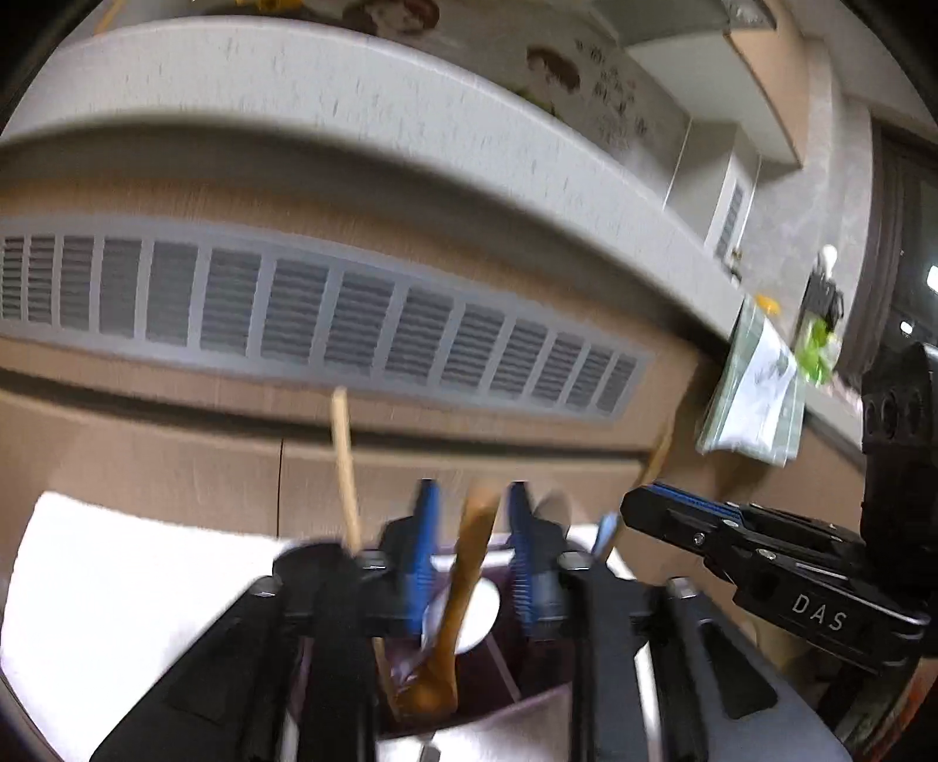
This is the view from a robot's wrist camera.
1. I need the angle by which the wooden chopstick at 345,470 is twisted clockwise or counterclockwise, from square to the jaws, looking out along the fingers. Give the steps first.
Ends: upper 338,387; lower 357,553
Axis, lower to upper (right, down, forward): [-0.08, -0.99, 0.08]
Fingers: [-0.01, -0.22, 0.97]
Result: 5° counterclockwise
